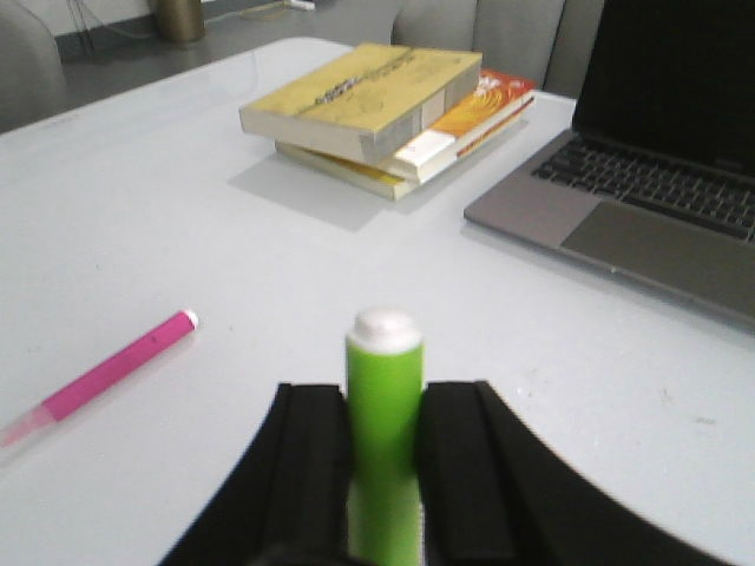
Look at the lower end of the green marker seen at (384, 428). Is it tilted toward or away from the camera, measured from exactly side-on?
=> away
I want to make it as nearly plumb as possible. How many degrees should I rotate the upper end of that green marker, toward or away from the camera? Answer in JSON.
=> {"turn": "toward", "degrees": 21}
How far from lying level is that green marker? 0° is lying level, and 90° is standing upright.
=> 69 degrees
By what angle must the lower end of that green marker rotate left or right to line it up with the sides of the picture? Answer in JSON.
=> {"turn": "right", "degrees": 1}
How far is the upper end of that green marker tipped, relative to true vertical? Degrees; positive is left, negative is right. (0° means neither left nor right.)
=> -1
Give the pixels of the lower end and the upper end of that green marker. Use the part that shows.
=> (381, 565) and (386, 308)
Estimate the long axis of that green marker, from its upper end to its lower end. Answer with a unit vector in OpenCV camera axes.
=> x=-0.01, y=0.95, z=0.32
